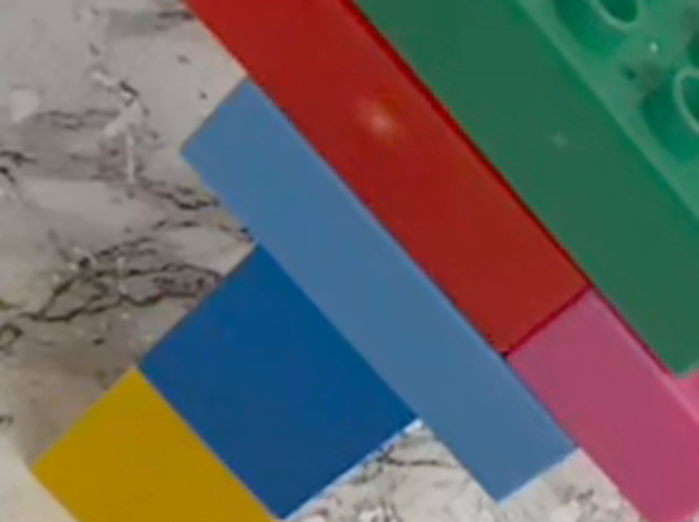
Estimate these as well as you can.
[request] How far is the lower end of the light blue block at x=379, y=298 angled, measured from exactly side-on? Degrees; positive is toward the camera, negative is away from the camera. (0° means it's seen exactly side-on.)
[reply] -10
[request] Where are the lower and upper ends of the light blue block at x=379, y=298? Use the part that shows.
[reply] x=542, y=482 and x=213, y=109
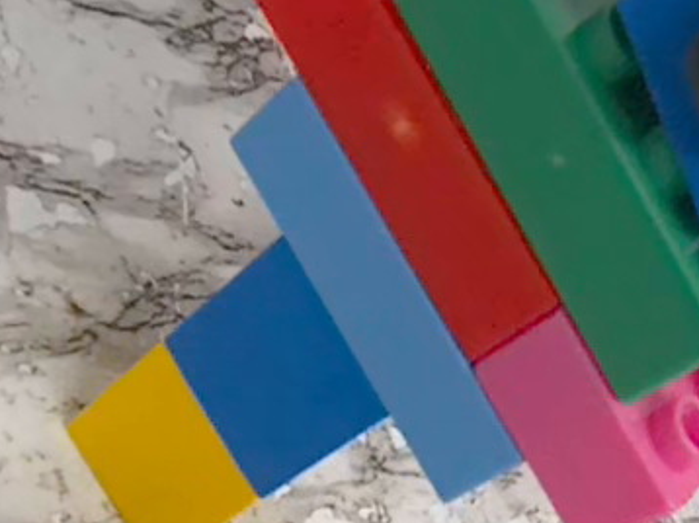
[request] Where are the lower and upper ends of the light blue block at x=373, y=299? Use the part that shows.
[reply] x=482, y=488 and x=261, y=103
